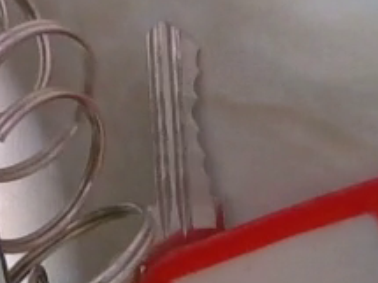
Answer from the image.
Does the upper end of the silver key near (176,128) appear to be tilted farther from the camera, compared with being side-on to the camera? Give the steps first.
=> Ends: upper (167,22); lower (185,235)
Axis, lower to upper (right, down, forward): x=-0.08, y=-0.98, z=-0.19
Result: No.
